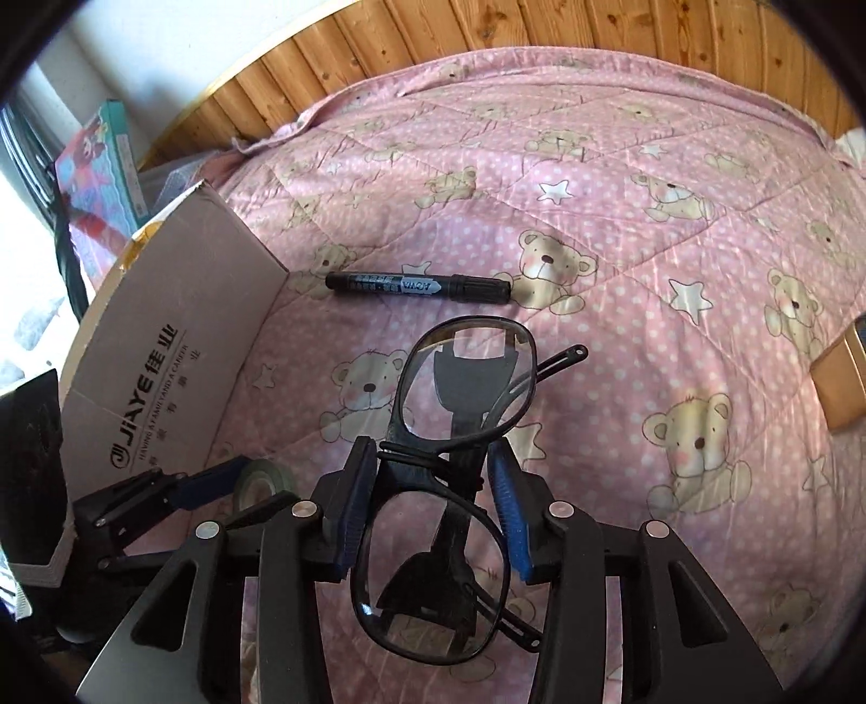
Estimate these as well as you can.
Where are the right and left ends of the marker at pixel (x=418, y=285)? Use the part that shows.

(x=510, y=293) and (x=325, y=281)

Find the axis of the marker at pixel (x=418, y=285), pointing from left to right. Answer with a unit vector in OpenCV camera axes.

[0.89, 0.15, -0.43]

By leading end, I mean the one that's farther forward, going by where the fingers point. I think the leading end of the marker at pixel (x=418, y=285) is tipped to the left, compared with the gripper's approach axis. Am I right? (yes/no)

yes

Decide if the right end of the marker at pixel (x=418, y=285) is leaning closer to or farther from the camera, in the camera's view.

closer to the camera

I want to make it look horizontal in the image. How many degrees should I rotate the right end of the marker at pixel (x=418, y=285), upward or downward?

turn it upward by 4 degrees

